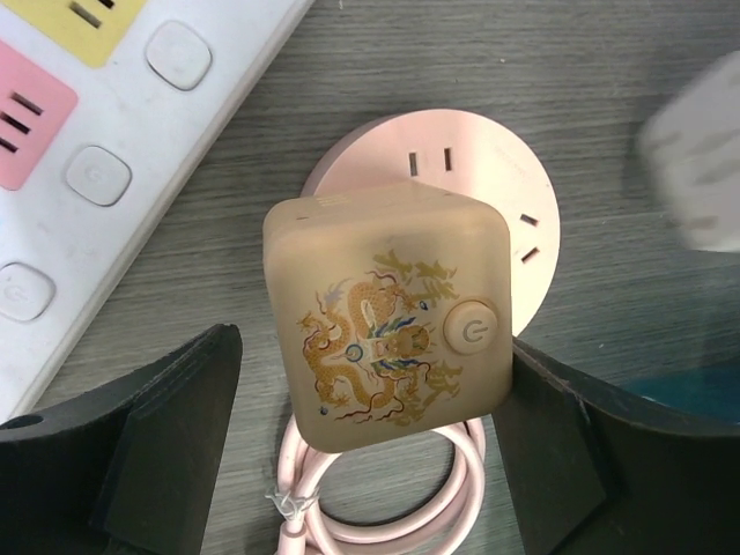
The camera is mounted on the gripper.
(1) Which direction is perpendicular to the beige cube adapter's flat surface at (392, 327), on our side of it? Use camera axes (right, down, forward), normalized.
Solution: x=0.16, y=0.22, z=-0.96
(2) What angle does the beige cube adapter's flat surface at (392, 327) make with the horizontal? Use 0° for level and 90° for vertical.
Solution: 5°
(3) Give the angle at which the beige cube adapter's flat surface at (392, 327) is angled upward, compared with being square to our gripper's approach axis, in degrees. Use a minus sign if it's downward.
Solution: 37
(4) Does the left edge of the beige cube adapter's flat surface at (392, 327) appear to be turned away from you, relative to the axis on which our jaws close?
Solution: No
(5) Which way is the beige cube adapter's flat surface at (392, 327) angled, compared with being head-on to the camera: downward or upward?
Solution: Down
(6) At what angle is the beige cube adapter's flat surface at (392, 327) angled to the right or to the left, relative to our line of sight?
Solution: 13° right
